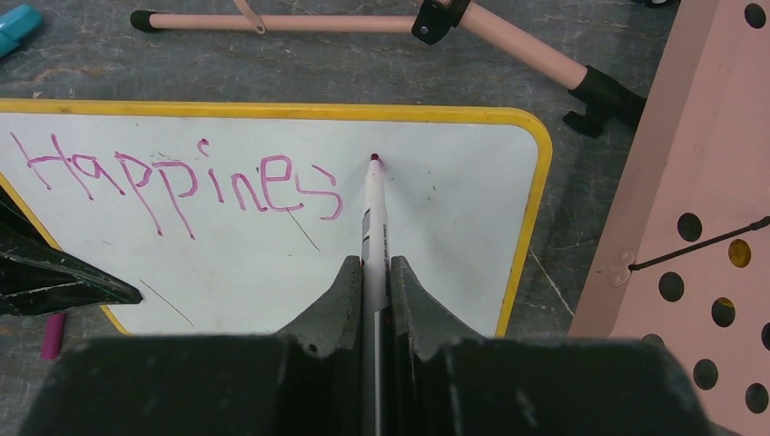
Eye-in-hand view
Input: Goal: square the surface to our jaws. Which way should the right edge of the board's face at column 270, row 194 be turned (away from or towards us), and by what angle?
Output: turn it 8 degrees away from us
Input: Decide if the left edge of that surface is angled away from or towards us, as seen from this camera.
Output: away from us
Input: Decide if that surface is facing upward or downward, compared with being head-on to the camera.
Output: downward
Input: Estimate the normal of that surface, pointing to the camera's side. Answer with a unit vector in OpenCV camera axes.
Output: x=-0.14, y=0.63, z=-0.76
